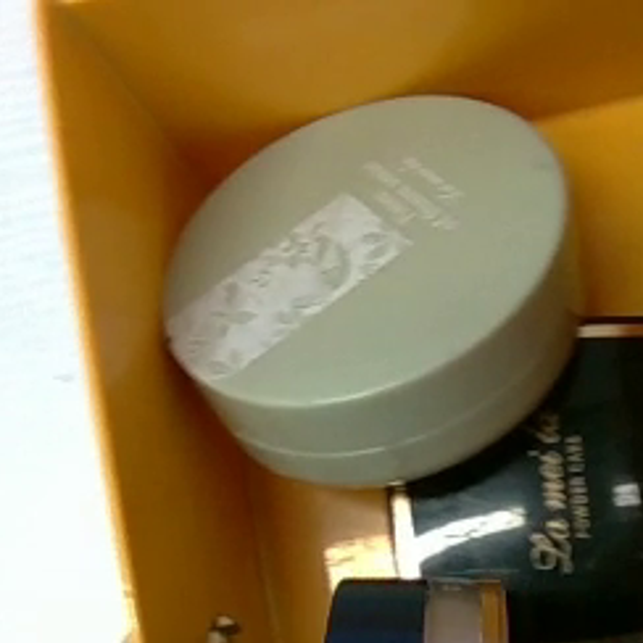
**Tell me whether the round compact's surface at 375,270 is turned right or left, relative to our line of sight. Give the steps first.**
Normal (right, down, forward): x=-0.27, y=-0.59, z=-0.76
Result: left

